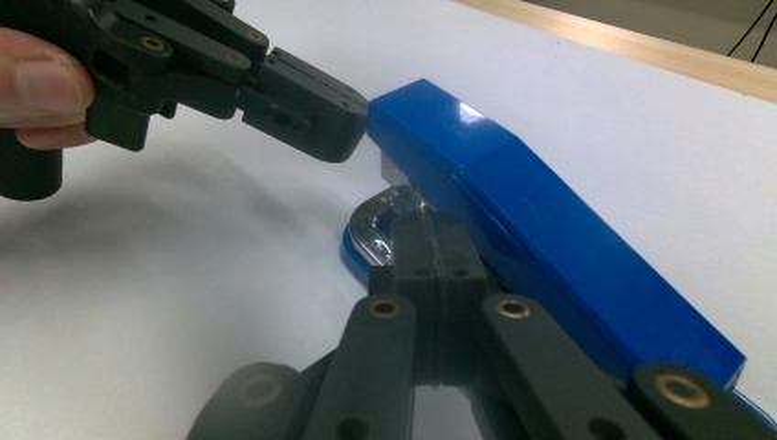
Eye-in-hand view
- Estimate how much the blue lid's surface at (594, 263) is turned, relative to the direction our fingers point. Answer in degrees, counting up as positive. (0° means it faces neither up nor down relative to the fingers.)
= 45
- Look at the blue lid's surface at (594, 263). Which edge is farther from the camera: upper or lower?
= The upper edge
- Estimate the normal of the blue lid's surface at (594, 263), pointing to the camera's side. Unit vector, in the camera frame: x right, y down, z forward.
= [0.05, -0.46, -0.89]
